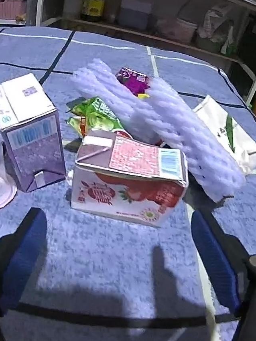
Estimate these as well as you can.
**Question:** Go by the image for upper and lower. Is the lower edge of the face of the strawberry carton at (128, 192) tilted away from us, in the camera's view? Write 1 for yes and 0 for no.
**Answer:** 1

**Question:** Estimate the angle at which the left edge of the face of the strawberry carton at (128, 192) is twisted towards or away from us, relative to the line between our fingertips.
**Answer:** 6 degrees away

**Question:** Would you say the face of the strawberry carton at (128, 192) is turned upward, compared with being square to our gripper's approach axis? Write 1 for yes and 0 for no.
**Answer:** 0

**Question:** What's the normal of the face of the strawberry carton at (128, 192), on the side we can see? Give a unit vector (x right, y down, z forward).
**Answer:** [-0.07, 0.70, -0.71]

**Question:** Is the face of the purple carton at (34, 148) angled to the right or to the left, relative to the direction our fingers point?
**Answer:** right

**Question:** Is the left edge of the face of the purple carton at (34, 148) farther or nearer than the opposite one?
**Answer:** nearer

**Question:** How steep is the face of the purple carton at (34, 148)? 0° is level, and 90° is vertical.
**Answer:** 88 degrees

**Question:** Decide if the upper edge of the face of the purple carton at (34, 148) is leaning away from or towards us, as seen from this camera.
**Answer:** towards

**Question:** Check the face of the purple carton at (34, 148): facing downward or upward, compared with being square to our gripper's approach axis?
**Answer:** down

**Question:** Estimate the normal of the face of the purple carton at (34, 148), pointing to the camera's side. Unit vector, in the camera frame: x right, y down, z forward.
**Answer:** [0.56, 0.69, -0.46]

